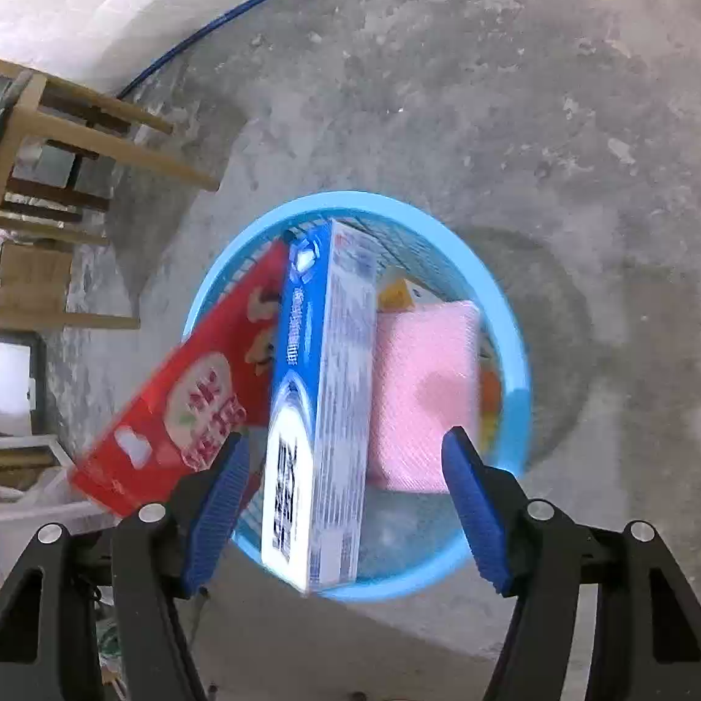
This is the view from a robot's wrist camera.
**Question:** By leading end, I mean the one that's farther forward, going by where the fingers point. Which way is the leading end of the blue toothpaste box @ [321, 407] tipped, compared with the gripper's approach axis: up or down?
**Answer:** up

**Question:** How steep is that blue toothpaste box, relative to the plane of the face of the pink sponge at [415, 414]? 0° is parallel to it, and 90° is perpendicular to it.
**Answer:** 4°

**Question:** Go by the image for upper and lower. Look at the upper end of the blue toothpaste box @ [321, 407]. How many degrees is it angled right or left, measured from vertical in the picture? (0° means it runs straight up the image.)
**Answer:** right by 3°

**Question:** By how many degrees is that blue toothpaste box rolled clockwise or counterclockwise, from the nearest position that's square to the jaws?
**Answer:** clockwise by 2°

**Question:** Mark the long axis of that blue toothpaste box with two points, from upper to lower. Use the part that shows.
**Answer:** [331, 220] and [314, 592]

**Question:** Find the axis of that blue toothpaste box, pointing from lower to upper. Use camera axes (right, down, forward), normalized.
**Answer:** (0.04, -0.98, 0.19)

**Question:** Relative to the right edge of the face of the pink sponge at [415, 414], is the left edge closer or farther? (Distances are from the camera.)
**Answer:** farther

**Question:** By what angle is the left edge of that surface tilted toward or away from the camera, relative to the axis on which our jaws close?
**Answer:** away from the camera by 22°

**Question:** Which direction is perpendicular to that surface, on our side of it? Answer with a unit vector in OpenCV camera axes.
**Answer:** (-0.36, -0.12, -0.93)

